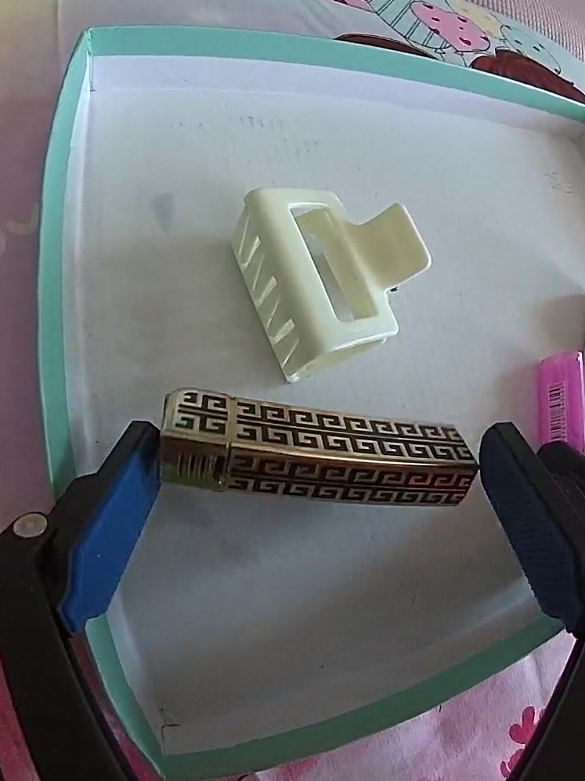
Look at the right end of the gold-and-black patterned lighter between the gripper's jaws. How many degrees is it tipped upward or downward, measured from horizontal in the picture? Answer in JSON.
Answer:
{"direction": "down", "degrees": 8}
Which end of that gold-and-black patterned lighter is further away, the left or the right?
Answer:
Right
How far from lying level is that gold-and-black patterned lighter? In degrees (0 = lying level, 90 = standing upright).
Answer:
4 deg
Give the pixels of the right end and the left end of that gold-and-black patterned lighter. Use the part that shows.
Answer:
476,471 and 160,429
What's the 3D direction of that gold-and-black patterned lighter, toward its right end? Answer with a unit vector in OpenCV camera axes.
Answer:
[0.97, 0.17, 0.18]
